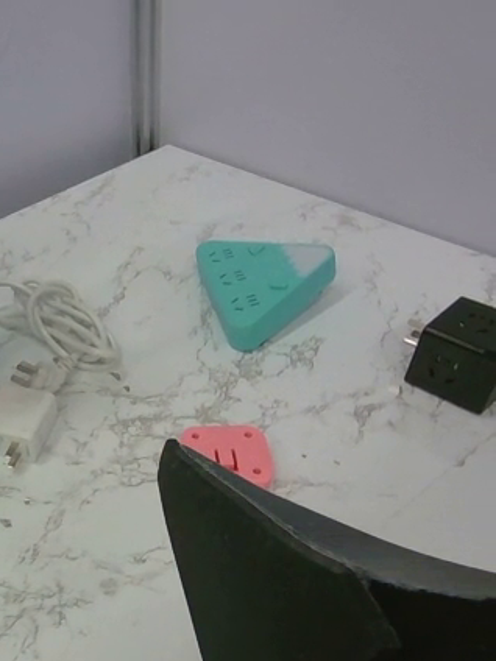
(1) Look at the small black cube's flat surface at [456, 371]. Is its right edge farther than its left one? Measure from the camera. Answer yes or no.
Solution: No
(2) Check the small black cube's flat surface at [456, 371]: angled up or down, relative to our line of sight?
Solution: Down
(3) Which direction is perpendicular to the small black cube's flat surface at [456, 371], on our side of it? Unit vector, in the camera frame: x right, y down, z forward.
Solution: x=-0.57, y=0.49, z=-0.66
